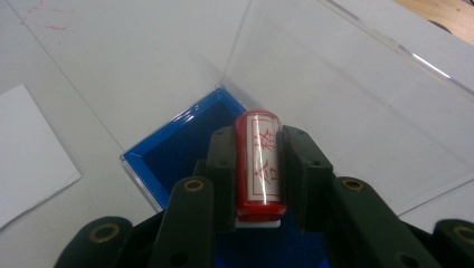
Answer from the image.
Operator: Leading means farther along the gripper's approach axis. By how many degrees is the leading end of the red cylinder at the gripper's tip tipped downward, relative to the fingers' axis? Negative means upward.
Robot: -45
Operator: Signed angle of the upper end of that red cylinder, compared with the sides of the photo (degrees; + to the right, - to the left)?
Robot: 0
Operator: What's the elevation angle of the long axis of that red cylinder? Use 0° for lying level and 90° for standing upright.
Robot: 1°
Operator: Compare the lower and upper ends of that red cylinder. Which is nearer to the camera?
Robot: the lower end
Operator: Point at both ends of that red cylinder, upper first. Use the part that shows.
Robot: (258, 110) and (258, 221)
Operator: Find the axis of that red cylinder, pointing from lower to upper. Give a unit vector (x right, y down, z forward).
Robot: (0.03, -0.89, 0.46)
